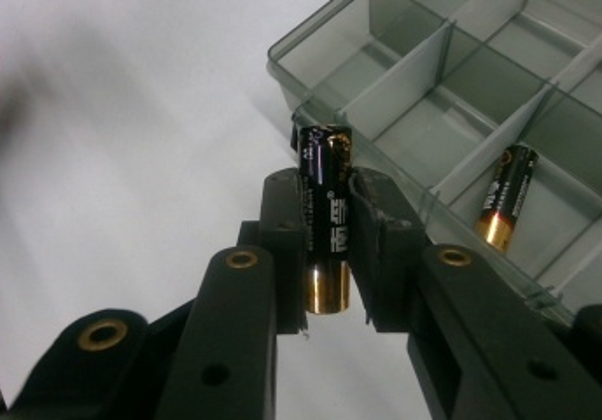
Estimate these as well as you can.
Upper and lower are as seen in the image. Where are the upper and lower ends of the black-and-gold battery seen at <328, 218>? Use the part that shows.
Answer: <325, 126> and <331, 312>
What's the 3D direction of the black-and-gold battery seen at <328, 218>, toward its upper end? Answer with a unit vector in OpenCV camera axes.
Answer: [-0.04, -0.99, -0.14]
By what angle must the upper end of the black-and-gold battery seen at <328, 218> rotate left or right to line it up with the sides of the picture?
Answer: Turn it 2° right.
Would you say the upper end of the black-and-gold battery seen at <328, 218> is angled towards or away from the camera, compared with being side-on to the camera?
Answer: Towards.
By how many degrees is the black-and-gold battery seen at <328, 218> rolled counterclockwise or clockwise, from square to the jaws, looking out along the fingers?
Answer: 3° counterclockwise.
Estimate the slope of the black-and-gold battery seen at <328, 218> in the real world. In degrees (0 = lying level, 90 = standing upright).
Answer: 28°.
